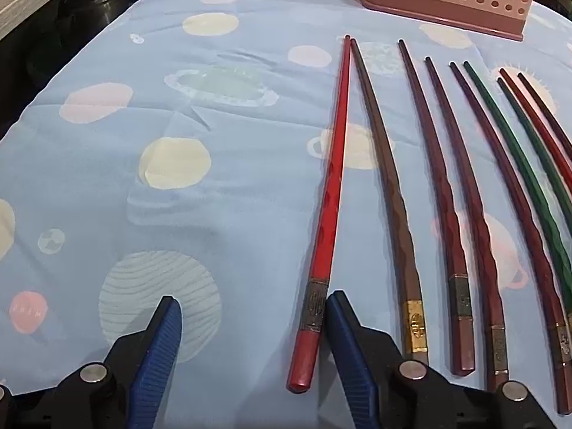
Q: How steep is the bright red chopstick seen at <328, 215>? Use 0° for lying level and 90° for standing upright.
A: 0°
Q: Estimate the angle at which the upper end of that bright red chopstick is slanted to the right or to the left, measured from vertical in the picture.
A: 8° right
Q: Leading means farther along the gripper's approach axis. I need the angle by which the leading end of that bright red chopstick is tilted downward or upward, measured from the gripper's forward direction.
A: 38° up
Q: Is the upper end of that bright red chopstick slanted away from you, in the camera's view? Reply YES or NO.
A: YES
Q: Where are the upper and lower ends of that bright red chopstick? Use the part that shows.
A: <348, 36> and <296, 393>
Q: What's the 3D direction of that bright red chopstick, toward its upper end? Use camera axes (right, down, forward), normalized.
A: x=0.19, y=-0.79, z=0.58
